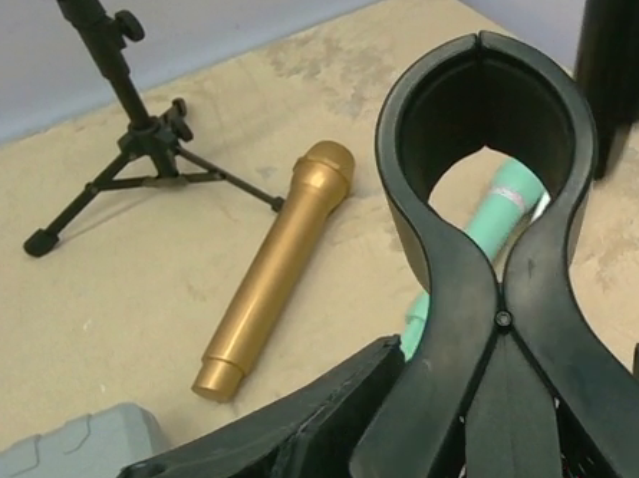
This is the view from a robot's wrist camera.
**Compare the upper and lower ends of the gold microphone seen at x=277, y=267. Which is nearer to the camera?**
lower

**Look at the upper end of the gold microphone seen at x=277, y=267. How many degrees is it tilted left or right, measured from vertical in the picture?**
28 degrees right

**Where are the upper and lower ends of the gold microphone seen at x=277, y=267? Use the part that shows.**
x=341, y=145 and x=207, y=398

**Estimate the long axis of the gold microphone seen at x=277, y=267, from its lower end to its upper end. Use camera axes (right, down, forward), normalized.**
x=0.37, y=-0.78, z=0.51

